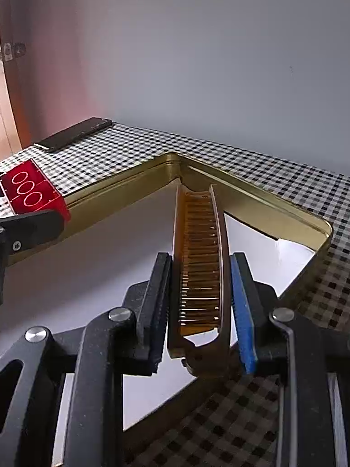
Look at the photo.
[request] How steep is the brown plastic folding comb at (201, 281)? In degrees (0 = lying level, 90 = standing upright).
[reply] 13 degrees.
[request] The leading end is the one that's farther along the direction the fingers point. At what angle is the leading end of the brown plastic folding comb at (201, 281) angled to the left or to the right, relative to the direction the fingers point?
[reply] 0 degrees.
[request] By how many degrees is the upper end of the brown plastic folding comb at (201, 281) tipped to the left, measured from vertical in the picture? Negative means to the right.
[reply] 1
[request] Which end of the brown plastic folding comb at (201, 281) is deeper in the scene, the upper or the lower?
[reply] Upper.
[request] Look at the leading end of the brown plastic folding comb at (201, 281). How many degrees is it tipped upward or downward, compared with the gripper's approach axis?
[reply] 30 degrees up.
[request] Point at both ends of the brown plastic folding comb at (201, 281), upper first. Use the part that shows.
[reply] (200, 184) and (202, 377)
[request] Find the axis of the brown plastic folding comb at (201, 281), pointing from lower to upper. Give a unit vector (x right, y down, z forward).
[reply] [0.05, -0.81, 0.58]
